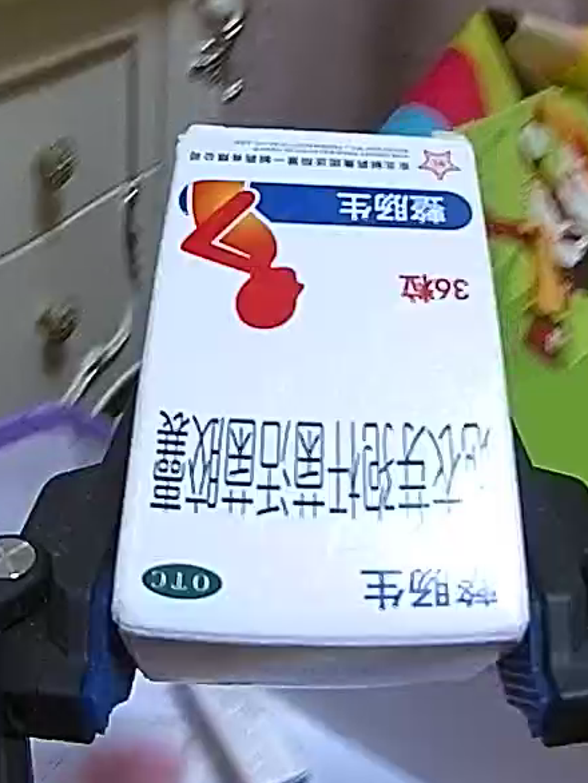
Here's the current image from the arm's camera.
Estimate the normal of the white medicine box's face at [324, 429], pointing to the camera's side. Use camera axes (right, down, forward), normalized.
x=0.03, y=-0.42, z=-0.91
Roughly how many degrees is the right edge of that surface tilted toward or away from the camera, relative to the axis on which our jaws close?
Away from the camera by 2 degrees.
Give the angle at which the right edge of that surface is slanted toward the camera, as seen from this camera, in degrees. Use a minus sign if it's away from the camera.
-4
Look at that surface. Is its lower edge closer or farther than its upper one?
Closer.
